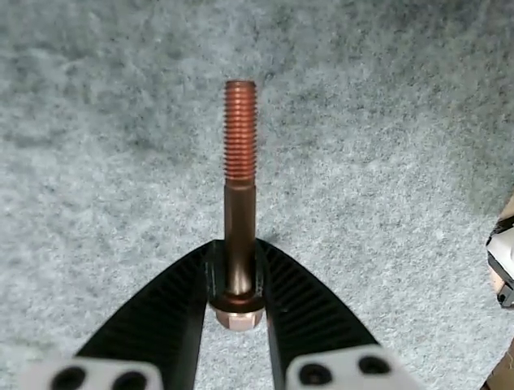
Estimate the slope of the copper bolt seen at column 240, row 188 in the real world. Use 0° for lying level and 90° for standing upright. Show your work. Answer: Ends: upper column 239, row 80; lower column 241, row 295
Axis, lower to upper (right, down, forward): x=0.00, y=-0.97, z=-0.23
Up: x=0.20, y=0.42, z=-0.89
Result: 12°
